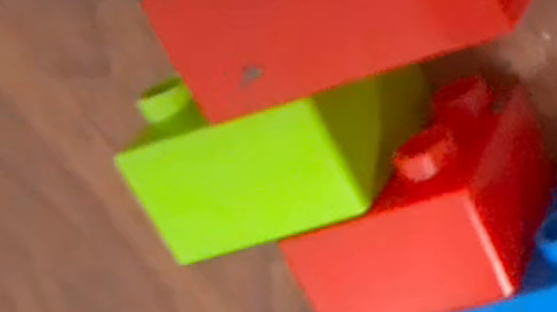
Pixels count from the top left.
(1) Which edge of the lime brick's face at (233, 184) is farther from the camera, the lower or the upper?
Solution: Lower
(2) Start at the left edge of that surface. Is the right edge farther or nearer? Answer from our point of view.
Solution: Nearer
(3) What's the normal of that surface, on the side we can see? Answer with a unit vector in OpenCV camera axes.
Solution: (-0.43, 0.50, -0.75)
